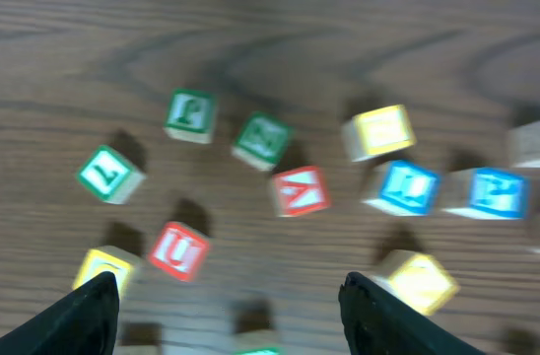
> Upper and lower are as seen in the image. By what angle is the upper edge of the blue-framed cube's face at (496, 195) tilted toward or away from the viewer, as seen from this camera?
7 degrees away.
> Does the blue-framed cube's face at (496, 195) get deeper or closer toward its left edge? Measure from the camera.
Closer.
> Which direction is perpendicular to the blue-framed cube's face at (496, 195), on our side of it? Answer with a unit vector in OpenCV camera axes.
(0.09, -0.14, -0.99)
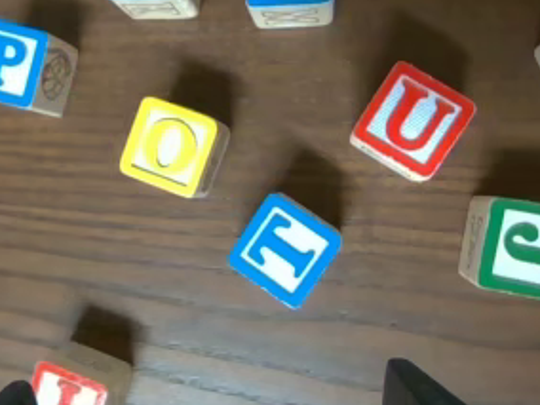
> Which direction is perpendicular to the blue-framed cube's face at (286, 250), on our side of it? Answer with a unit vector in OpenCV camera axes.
(-0.09, 0.02, -1.00)
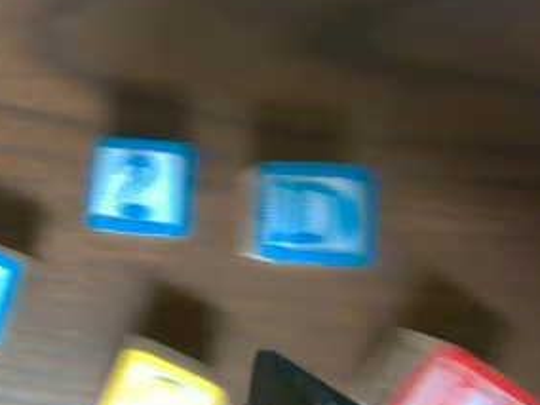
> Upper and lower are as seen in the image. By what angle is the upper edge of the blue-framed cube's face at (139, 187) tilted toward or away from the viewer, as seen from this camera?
6 degrees away.
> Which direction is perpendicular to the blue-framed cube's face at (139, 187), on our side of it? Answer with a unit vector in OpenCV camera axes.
(0.17, -0.08, -0.98)
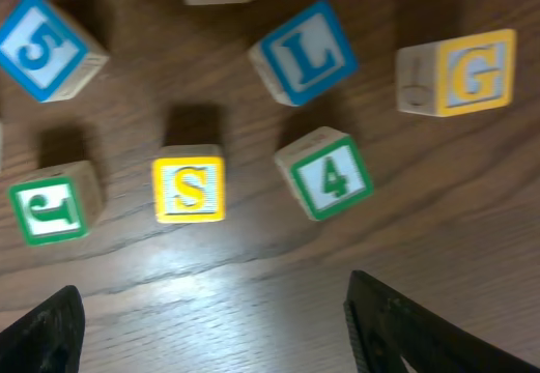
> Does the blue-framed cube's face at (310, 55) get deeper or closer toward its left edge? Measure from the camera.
Closer.
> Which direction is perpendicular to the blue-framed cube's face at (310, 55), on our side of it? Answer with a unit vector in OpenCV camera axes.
(0.17, 0.28, -0.94)
